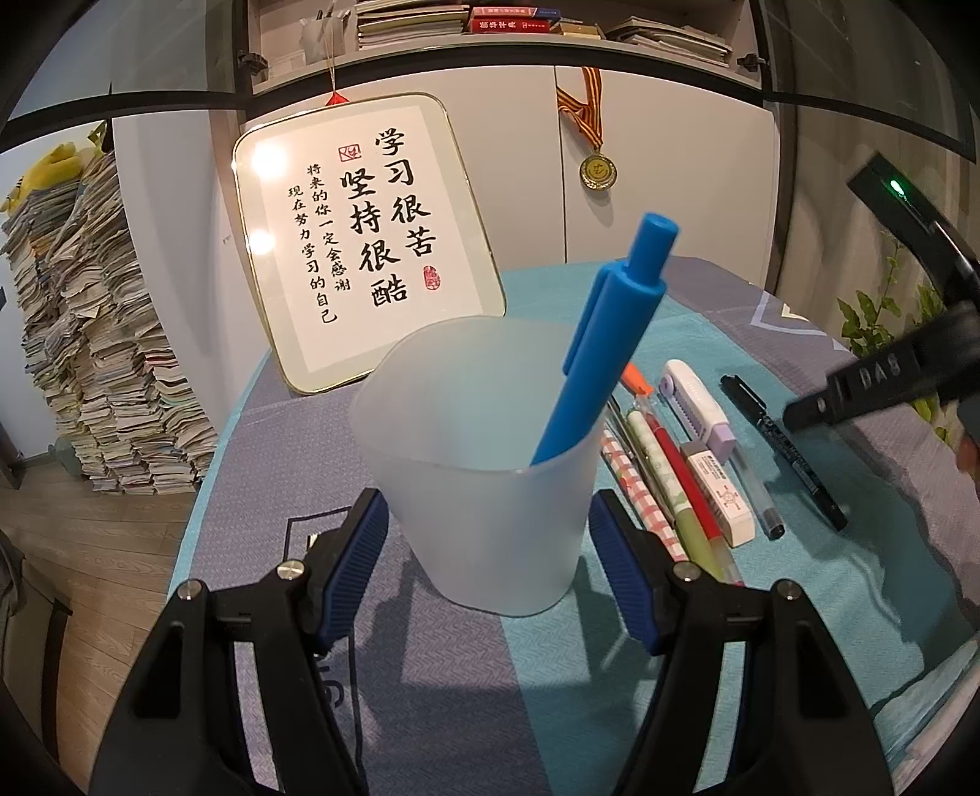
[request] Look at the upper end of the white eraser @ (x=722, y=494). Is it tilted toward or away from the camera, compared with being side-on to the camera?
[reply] away from the camera
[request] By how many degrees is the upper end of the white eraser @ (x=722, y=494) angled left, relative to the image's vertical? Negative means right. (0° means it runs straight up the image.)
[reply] 29
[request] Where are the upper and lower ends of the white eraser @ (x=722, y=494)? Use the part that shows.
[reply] (x=694, y=447) and (x=747, y=542)
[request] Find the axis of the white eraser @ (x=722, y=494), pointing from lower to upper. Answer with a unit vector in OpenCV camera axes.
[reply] [-0.12, -0.64, 0.76]
